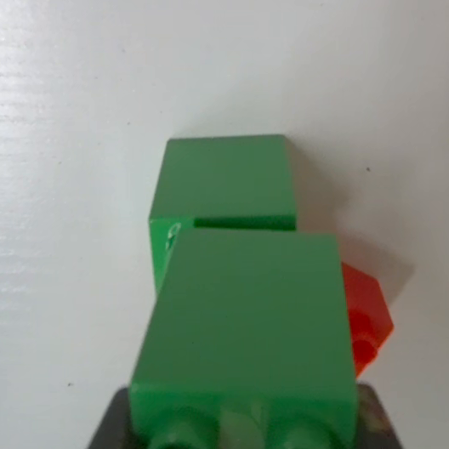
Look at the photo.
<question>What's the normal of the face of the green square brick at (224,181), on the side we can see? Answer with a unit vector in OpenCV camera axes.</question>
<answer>(0.01, -0.77, -0.63)</answer>
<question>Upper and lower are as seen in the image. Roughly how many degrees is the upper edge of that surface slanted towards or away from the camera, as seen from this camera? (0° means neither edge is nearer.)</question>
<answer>away by 55°</answer>
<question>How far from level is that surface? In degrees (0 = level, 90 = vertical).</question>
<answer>83°</answer>
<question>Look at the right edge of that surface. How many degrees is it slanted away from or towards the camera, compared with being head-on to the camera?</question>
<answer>away by 1°</answer>
